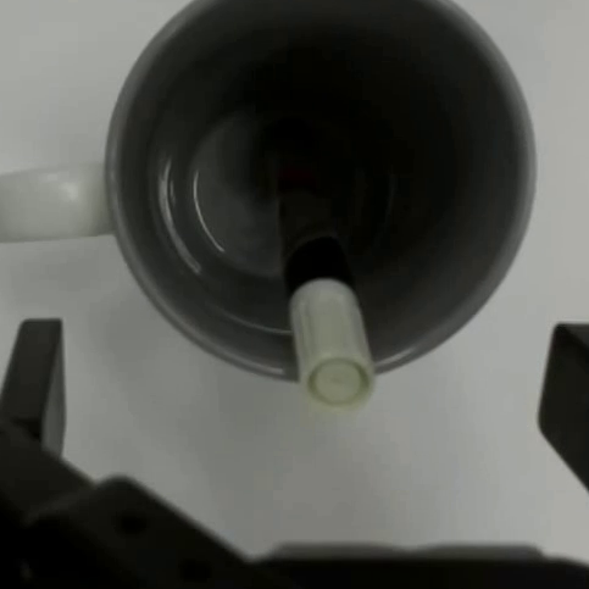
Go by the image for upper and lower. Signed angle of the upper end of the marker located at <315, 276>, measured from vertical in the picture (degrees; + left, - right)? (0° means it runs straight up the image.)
11
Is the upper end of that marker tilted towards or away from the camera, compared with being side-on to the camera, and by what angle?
away by 62 degrees
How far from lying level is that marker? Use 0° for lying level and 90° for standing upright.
65 degrees
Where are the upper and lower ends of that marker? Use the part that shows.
<290, 147> and <342, 408>
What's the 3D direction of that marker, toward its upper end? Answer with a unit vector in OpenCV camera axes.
x=-0.07, y=-0.51, z=0.86
